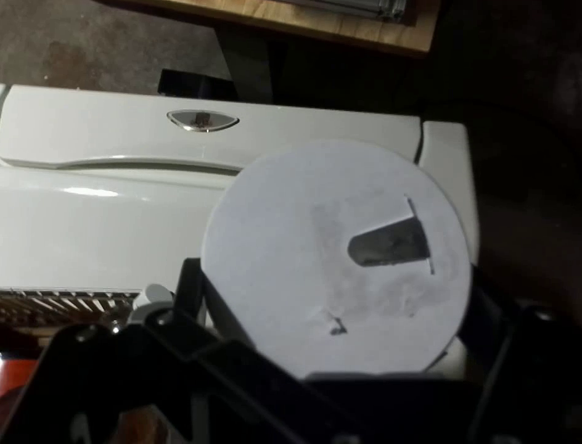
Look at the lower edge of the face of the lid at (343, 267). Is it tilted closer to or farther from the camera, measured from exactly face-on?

Closer to the camera.

